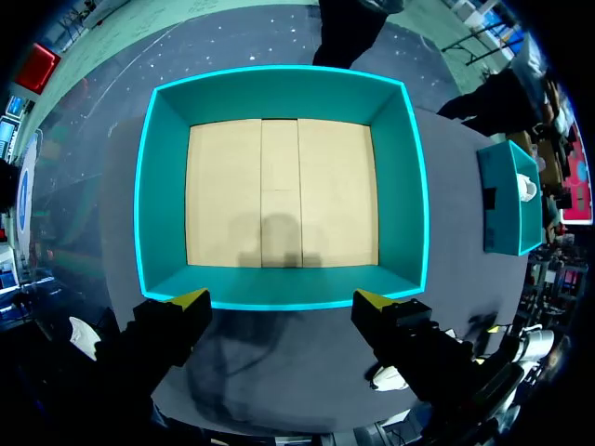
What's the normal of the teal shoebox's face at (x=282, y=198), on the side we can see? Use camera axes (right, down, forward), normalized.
x=0.07, y=0.01, z=-1.00
